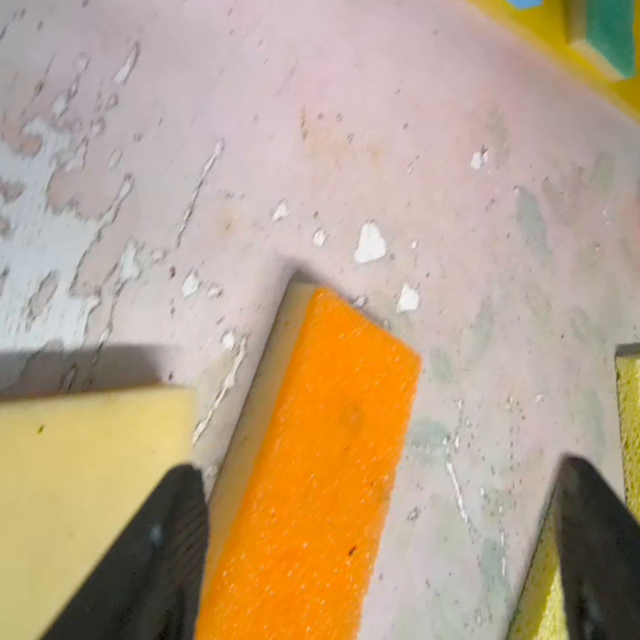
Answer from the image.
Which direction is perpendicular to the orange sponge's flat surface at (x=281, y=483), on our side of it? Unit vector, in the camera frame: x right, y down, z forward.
x=0.66, y=0.03, z=-0.75

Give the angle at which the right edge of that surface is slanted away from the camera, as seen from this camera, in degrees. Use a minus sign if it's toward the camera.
40

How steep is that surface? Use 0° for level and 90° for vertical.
1°

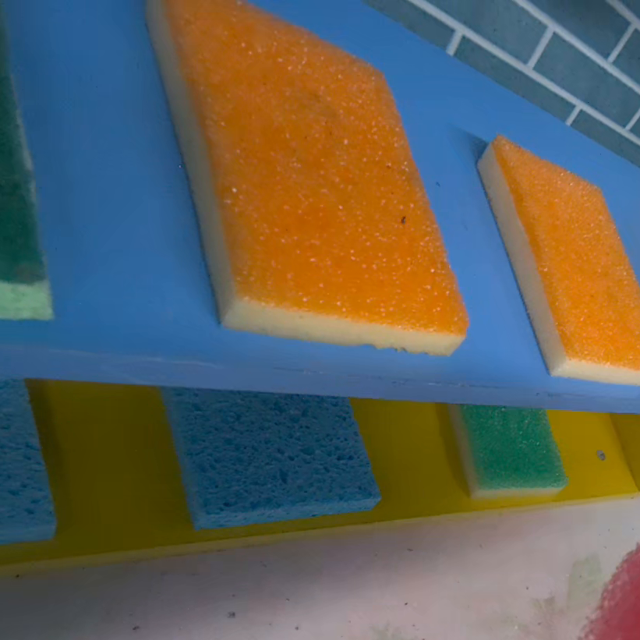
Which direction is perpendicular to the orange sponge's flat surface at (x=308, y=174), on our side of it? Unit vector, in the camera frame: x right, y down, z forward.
x=0.28, y=-0.59, z=-0.76

